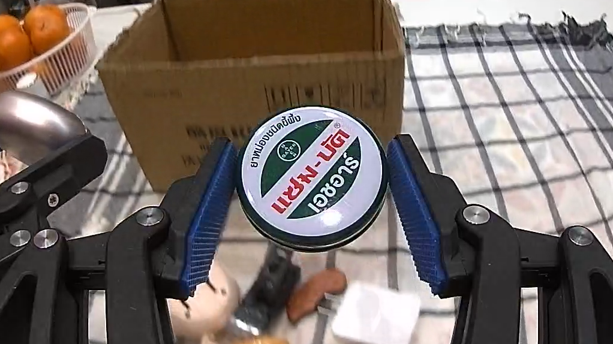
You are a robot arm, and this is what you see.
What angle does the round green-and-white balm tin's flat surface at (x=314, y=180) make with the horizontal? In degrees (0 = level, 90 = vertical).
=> 20°.
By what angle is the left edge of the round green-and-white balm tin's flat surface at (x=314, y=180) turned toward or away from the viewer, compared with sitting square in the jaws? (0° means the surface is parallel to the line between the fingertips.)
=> Away by 2°.
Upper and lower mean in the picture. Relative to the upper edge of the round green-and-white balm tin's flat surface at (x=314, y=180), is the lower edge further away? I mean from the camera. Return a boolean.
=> False
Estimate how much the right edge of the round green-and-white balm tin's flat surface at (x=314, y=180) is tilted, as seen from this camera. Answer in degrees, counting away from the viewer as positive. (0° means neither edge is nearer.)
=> -2
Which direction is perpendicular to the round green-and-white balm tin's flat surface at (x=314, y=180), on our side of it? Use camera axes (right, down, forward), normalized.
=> (-0.05, -0.33, -0.94)
